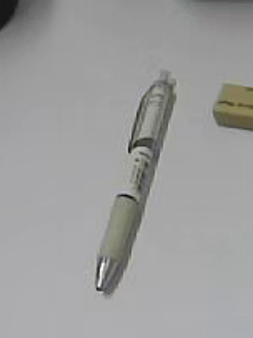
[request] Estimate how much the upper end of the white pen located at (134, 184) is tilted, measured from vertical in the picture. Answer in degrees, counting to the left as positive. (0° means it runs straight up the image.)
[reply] -16
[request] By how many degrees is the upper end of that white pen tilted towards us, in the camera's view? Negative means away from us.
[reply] -41
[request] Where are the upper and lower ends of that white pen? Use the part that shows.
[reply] (166, 72) and (103, 292)
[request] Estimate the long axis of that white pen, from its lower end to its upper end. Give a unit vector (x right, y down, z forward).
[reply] [0.23, -0.72, 0.65]
